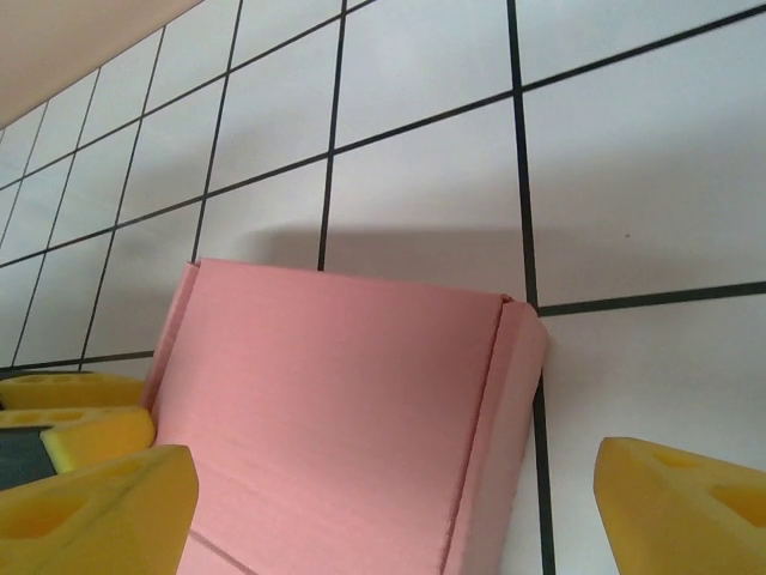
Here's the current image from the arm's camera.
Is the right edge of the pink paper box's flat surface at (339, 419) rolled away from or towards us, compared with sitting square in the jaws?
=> Towards us.
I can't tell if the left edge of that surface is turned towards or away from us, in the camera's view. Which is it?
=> Away from us.
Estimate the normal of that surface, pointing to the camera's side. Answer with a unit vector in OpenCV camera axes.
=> x=-0.50, y=-0.30, z=-0.81
